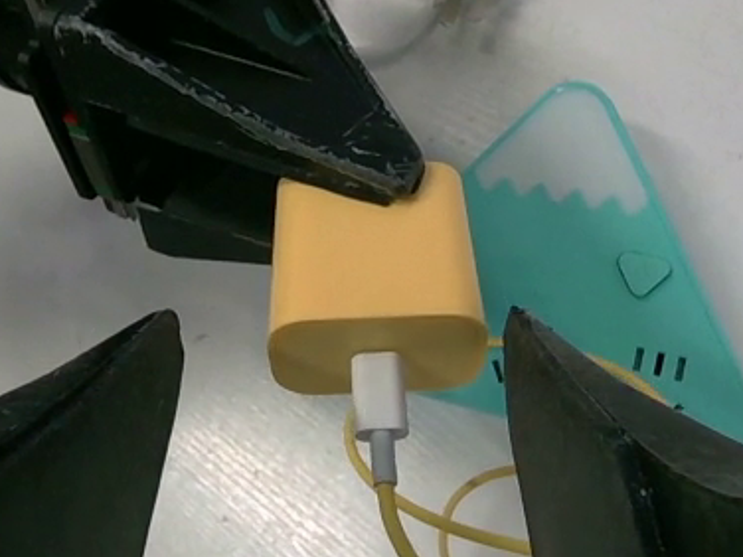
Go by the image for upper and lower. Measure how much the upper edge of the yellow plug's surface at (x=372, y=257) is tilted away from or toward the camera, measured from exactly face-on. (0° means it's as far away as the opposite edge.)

38° away.

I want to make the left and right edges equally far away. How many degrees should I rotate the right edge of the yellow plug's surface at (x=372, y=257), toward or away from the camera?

Turn it 1° away from the camera.

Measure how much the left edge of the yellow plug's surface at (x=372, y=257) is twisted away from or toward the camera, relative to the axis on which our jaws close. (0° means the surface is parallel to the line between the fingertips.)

1° away.

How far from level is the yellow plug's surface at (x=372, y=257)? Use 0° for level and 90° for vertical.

25°.

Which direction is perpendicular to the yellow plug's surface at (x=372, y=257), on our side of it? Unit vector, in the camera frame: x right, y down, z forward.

[-0.02, -0.60, -0.80]

